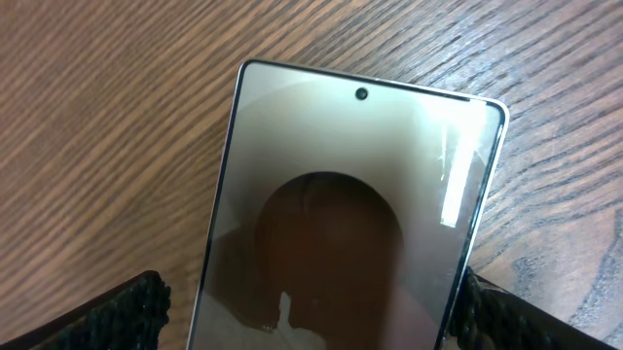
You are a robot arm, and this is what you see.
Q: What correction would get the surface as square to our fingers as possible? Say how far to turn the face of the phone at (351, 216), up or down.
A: turn it 23 deg down
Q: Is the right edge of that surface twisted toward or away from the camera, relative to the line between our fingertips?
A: toward the camera
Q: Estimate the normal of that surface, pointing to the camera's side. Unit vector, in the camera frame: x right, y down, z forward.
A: [-0.21, 0.05, -0.98]
